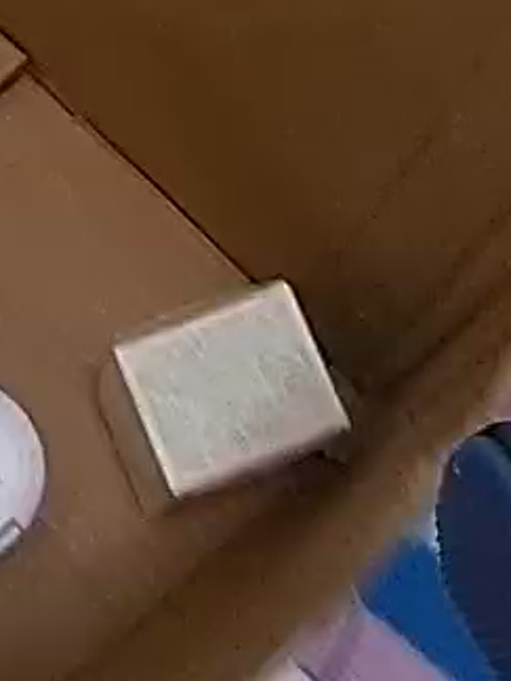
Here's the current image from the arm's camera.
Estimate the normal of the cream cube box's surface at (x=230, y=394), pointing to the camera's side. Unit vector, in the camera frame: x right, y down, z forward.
(0.19, -0.27, -0.94)
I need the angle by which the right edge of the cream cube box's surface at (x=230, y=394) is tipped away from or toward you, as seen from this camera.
10° away from me
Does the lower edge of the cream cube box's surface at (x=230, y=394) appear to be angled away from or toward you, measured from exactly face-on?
toward me
